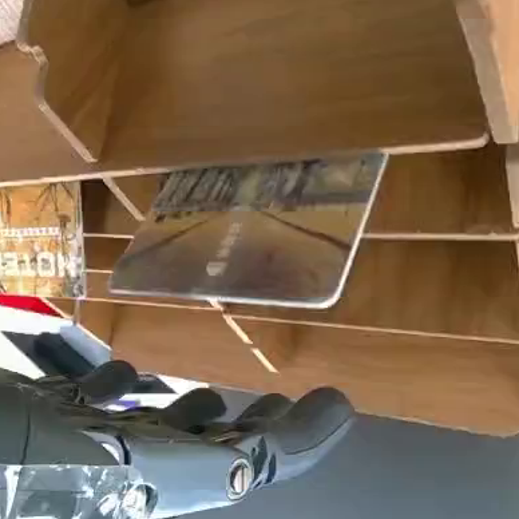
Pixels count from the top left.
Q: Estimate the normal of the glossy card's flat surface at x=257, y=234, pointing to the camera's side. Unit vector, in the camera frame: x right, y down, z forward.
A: (-0.37, -0.64, -0.67)
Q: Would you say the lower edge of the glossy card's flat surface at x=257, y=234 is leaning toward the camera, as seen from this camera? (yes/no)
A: yes
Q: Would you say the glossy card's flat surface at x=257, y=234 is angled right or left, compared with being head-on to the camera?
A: left
